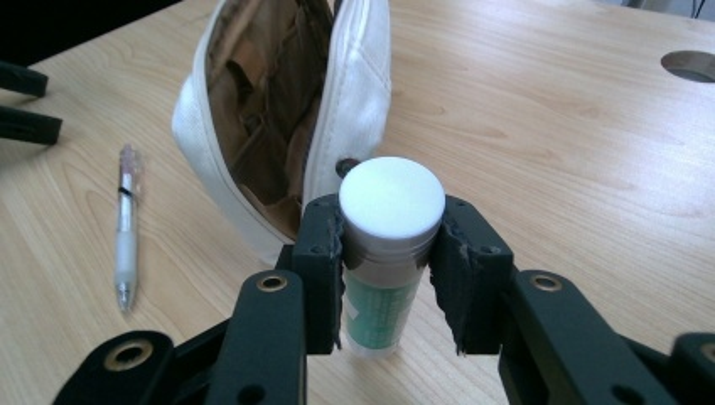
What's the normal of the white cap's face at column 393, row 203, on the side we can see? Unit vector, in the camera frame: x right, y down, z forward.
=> x=0.03, y=-0.59, z=-0.80
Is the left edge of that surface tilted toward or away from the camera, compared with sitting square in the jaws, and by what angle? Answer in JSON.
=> {"direction": "toward", "degrees": 1}
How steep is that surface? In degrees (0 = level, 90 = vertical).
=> 8 deg.
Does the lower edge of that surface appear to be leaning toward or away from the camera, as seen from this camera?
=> Toward.
